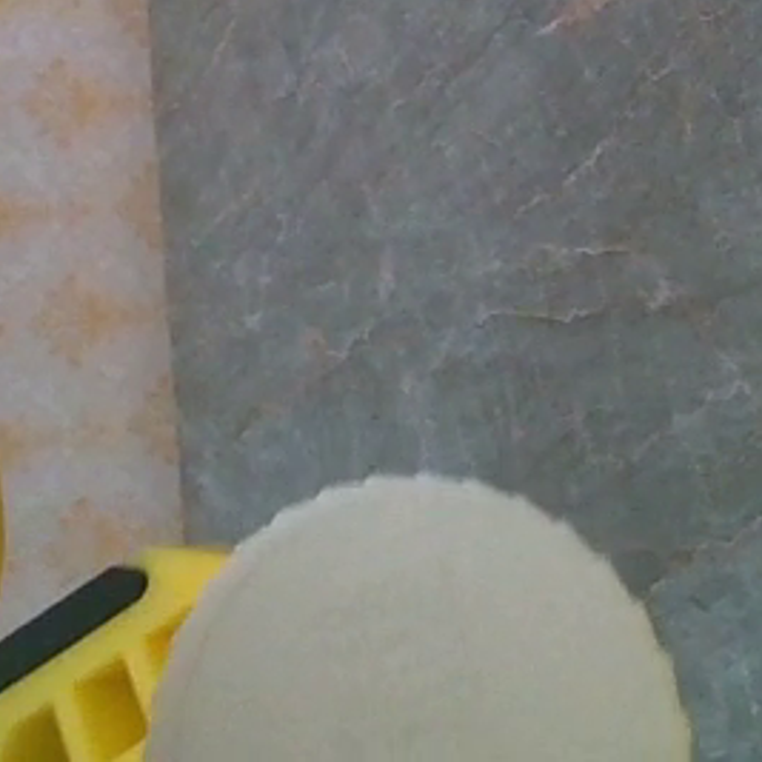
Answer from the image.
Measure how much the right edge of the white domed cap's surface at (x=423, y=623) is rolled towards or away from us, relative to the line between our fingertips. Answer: 5 degrees towards
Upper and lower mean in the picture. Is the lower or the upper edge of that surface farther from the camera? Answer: upper
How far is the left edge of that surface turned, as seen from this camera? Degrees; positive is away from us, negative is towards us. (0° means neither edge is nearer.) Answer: 4
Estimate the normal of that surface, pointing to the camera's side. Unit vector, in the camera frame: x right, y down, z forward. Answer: (-0.10, -0.33, -0.94)
